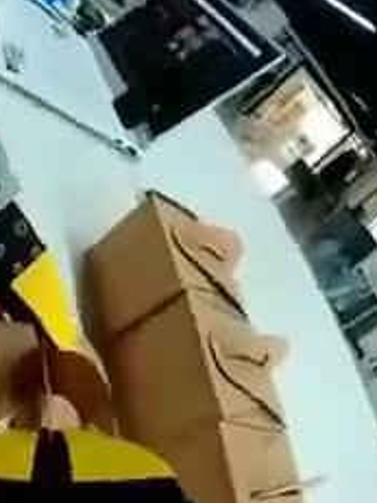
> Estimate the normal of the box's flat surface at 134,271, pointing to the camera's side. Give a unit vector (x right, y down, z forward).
x=-0.60, y=-0.35, z=-0.72
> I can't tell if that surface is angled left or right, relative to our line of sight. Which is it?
left
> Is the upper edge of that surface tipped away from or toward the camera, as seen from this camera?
away from the camera
